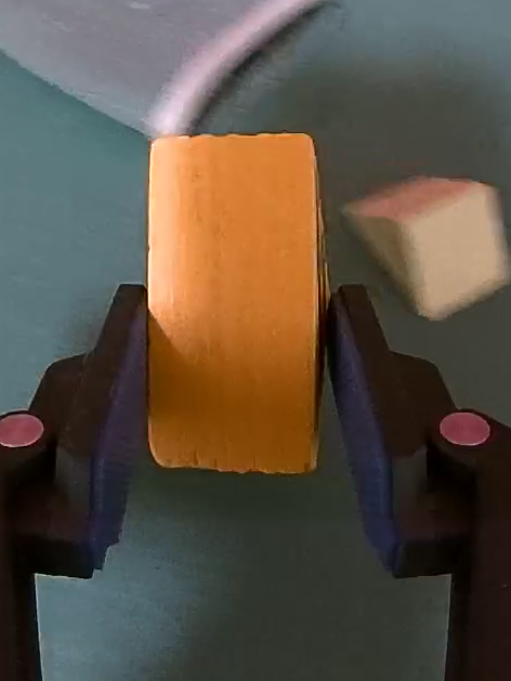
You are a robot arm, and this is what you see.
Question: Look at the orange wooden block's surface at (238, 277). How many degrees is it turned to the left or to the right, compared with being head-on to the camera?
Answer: 8° to the left

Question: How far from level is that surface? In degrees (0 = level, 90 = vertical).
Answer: 34°

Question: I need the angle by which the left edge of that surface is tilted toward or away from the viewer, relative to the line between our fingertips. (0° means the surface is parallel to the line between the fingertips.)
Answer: 8° away from the viewer

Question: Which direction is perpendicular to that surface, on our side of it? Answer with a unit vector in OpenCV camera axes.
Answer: (-0.11, 0.10, -0.99)

